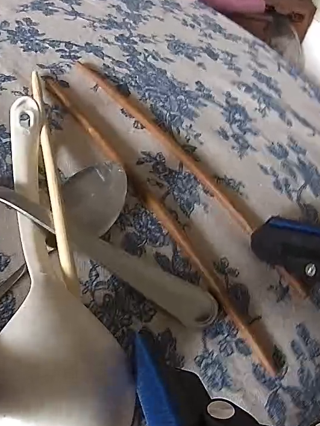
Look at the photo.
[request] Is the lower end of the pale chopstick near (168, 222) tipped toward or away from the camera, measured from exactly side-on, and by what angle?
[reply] 24 deg toward
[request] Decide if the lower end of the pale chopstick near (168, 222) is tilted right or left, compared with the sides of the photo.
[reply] right
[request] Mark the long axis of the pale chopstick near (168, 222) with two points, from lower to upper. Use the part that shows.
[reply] (275, 375) and (46, 79)
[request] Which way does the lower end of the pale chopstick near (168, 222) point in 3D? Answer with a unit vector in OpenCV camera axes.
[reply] (0.58, 0.74, -0.35)
